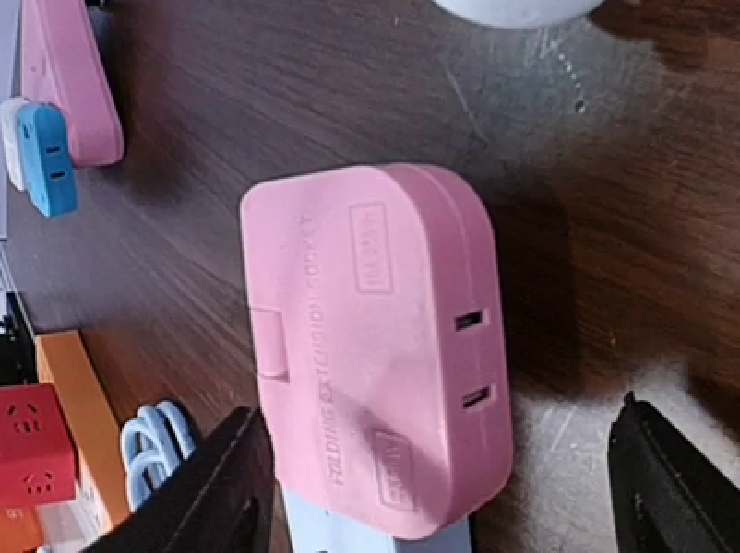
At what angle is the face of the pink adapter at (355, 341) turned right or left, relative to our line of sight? 51° left
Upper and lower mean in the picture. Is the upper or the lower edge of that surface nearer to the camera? The upper edge
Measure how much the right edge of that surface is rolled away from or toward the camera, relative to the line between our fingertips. 42° toward the camera
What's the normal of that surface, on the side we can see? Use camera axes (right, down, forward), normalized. (-0.74, 0.13, -0.66)
